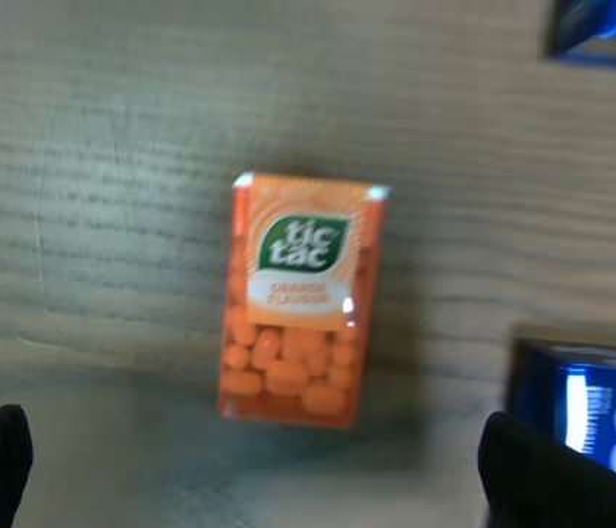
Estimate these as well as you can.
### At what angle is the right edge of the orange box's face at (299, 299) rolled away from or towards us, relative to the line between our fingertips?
away by 4°

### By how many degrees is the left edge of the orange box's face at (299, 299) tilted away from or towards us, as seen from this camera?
towards by 7°

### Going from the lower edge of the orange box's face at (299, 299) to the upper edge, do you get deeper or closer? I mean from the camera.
closer

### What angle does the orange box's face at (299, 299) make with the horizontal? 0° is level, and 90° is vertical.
5°

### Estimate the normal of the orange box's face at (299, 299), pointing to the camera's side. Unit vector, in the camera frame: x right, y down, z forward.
x=0.13, y=0.18, z=-0.98

